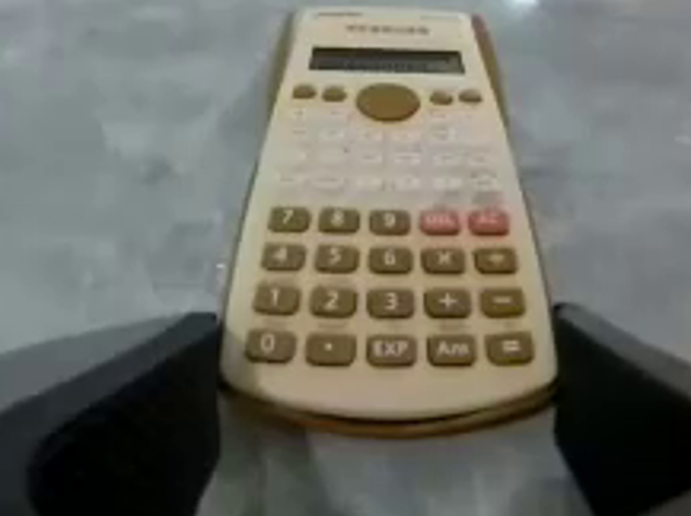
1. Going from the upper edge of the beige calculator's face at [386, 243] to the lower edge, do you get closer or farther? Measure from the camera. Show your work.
Normal (right, down, forward): [-0.01, -0.51, -0.86]
Result: closer
